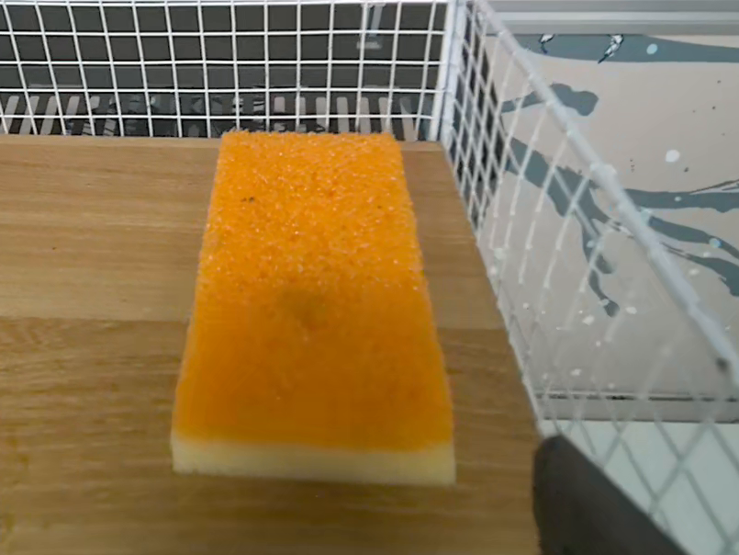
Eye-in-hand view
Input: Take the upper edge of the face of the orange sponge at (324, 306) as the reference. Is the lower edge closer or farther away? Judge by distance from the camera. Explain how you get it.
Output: Normal (right, down, forward): (0.09, -0.68, -0.72)
Result: closer
